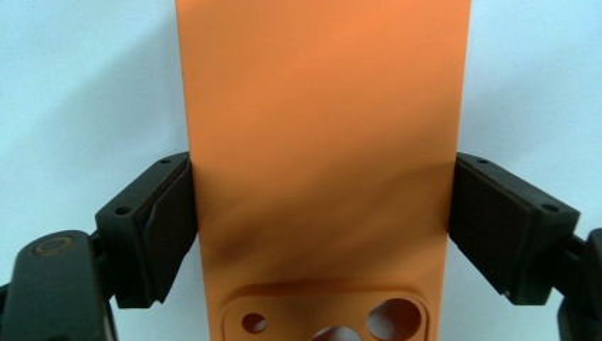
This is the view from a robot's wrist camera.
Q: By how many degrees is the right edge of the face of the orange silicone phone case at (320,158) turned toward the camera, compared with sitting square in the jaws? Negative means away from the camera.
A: -1
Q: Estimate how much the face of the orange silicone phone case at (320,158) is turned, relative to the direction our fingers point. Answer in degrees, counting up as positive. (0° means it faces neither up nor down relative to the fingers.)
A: 3
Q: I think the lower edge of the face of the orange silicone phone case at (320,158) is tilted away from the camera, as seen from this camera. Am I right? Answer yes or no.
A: yes
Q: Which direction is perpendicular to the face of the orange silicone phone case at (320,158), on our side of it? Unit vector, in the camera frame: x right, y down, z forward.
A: (0.02, 0.24, -0.97)
